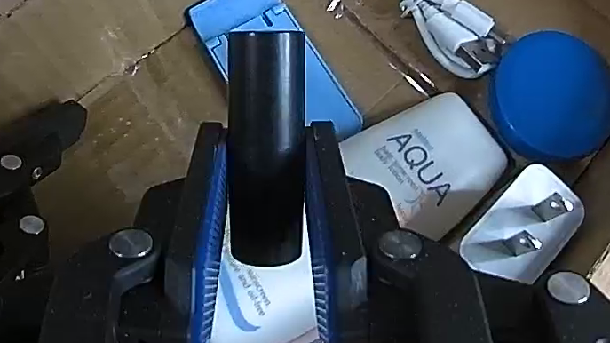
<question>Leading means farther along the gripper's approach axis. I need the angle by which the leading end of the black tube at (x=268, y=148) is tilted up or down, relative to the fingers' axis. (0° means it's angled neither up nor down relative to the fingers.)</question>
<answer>Up by 74 degrees.</answer>
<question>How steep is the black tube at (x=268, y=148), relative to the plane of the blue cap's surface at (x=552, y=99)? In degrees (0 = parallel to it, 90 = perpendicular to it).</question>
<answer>31 degrees.</answer>
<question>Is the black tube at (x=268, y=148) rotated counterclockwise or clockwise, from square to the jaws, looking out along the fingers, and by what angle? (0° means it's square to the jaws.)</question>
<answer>Clockwise by 1 degree.</answer>
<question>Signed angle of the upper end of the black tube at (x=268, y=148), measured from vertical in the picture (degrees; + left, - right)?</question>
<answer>-1</answer>
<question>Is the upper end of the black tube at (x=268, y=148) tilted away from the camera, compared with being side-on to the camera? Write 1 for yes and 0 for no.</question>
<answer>0</answer>
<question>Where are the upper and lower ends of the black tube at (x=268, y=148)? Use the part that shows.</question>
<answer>(x=269, y=30) and (x=266, y=266)</answer>
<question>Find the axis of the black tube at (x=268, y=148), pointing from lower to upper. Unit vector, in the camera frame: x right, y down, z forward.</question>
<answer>[0.02, -0.96, -0.29]</answer>
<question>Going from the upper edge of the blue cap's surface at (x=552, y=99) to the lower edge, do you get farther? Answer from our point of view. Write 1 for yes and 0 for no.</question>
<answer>0</answer>
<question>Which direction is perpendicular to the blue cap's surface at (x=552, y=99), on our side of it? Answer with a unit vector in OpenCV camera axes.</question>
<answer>[-0.04, -0.25, -0.97]</answer>
